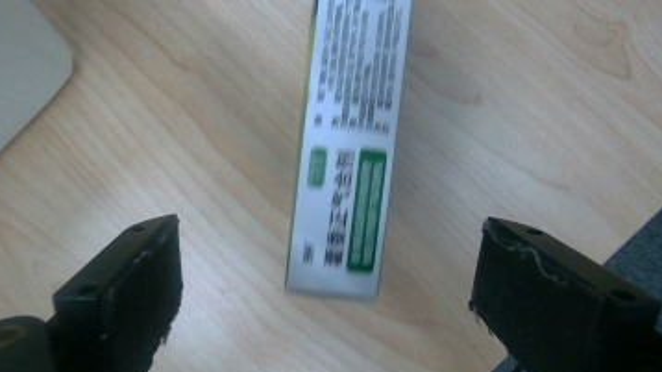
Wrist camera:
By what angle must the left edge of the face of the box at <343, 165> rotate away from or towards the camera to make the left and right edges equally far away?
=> turn it away from the camera by 5 degrees
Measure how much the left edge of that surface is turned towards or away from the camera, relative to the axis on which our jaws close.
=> away from the camera by 3 degrees
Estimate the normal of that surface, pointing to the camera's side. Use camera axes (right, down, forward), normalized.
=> x=0.06, y=-0.03, z=-1.00
